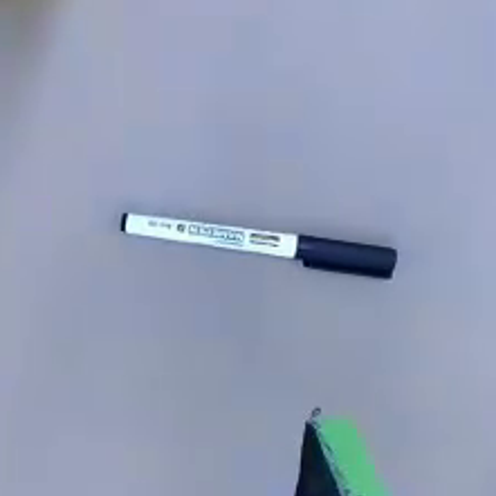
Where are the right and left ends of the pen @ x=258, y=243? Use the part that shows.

x=395, y=264 and x=121, y=221

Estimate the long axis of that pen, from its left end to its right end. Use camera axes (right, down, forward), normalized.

(0.99, 0.16, -0.01)

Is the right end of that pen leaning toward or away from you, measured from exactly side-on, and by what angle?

0°

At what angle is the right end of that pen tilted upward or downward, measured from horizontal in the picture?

9° downward

